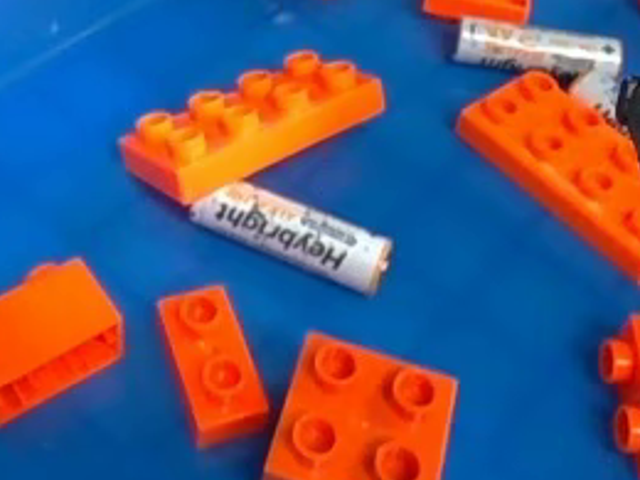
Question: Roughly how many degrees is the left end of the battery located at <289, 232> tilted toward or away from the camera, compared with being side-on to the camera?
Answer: away from the camera by 13°

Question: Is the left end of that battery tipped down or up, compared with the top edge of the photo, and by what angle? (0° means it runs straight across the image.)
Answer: up by 22°

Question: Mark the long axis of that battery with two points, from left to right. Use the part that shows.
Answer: <195, 194> and <386, 271>

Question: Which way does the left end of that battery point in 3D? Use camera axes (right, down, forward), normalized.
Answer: x=-0.91, y=-0.36, z=0.19

